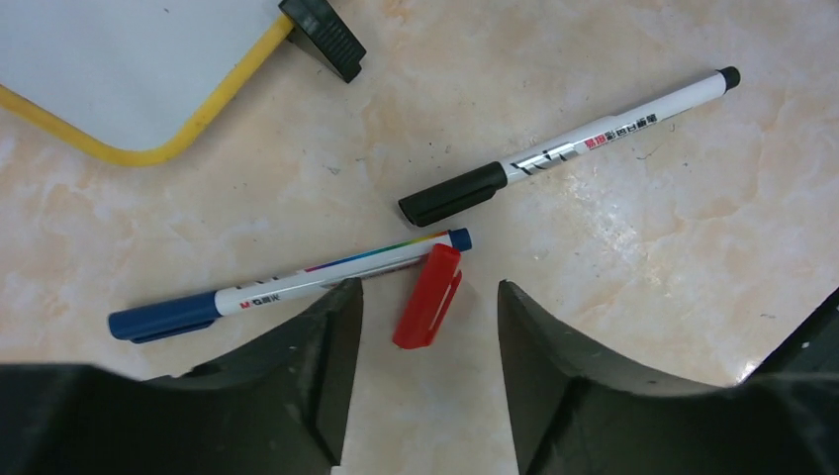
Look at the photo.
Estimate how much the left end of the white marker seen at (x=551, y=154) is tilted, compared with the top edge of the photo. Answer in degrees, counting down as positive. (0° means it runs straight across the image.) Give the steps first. Ends: left (x=403, y=216); right (x=739, y=75)
Result: 23
